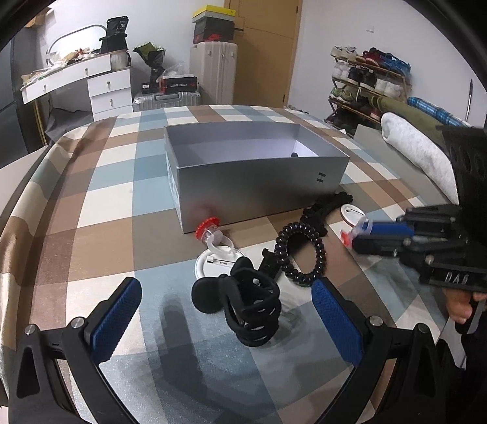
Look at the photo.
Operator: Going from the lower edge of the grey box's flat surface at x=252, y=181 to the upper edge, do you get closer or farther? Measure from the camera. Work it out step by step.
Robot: Normal (right, down, forward): [0.40, 0.65, -0.65]
Result: closer
